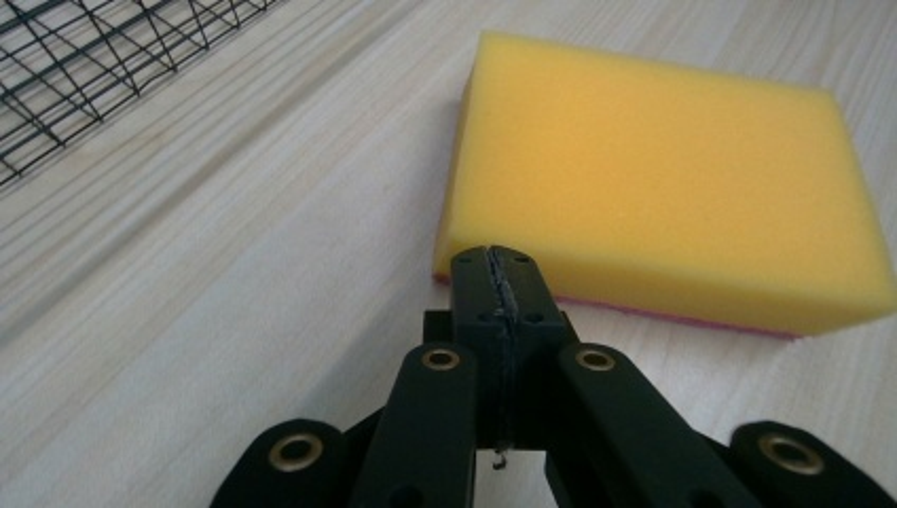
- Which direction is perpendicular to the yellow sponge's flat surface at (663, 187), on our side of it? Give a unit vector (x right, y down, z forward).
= x=0.07, y=-0.42, z=-0.91
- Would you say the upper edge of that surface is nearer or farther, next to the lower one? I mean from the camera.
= farther
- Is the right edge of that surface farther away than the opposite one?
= yep
